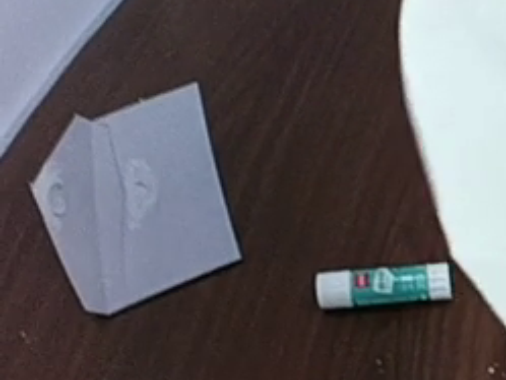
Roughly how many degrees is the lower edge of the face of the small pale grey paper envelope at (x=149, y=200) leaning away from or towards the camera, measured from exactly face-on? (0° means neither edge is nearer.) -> towards by 45°
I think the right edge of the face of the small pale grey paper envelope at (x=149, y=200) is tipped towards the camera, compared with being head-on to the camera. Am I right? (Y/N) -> Y
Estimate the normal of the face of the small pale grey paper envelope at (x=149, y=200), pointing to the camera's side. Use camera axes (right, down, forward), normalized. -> x=-0.25, y=-0.67, z=-0.70
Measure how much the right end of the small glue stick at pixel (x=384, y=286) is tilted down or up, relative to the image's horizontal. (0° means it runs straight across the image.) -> up by 5°
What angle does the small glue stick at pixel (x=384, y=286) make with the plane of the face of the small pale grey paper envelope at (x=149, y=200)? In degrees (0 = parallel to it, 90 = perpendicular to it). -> 0°
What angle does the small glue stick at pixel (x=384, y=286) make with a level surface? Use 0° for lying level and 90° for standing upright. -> 1°
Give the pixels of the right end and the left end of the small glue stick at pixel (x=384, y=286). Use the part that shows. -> (x=451, y=280) and (x=316, y=291)
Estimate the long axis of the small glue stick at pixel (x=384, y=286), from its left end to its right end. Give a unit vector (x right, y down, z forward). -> x=0.96, y=-0.07, z=-0.27
